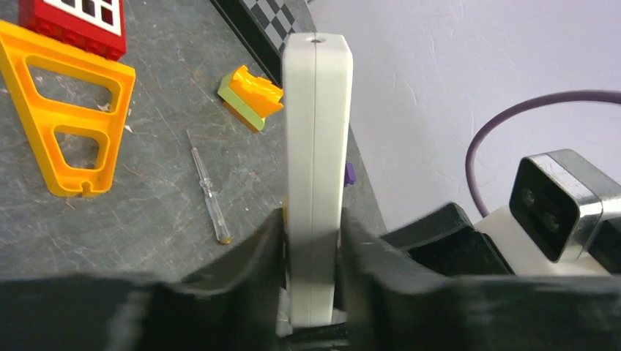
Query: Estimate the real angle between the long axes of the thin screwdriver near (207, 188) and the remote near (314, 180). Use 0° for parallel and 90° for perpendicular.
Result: 36°
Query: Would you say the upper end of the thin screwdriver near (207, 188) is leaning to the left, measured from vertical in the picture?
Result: yes
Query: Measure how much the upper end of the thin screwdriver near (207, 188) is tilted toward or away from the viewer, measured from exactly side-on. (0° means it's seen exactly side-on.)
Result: 4° away from the viewer
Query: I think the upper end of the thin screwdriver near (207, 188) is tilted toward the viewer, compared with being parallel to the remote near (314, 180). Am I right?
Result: no
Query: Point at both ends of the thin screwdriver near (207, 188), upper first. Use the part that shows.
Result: (187, 130) and (226, 245)
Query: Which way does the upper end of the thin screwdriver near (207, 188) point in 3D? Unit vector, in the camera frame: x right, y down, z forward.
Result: [-0.32, -0.95, 0.01]
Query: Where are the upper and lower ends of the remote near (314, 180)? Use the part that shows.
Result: (321, 33) and (308, 329)
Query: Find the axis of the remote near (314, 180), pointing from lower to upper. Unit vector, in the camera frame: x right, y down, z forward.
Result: [0.03, -0.88, -0.48]
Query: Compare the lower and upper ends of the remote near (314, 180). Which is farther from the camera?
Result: the lower end
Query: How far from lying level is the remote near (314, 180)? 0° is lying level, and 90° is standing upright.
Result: 32°
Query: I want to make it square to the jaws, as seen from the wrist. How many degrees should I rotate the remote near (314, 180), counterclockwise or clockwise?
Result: turn it 3° counterclockwise
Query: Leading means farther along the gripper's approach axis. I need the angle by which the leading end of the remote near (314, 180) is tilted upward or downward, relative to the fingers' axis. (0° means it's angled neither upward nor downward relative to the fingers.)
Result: 68° upward
